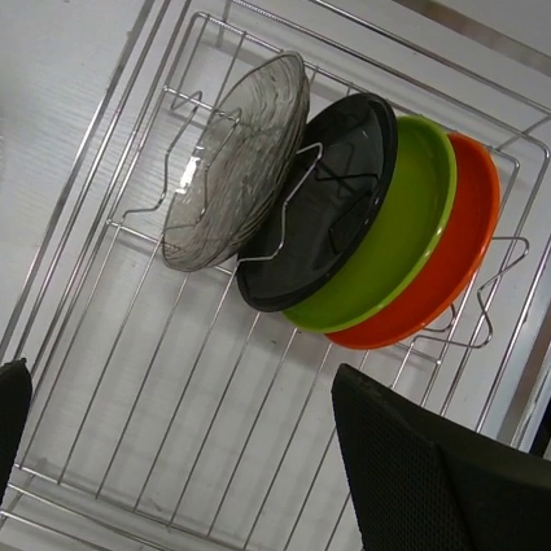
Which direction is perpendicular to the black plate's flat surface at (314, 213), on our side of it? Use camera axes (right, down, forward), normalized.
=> [-0.76, -0.40, -0.51]
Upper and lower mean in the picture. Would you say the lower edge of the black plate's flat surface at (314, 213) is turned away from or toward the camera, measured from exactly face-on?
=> toward
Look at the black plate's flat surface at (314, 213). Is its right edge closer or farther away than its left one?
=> closer
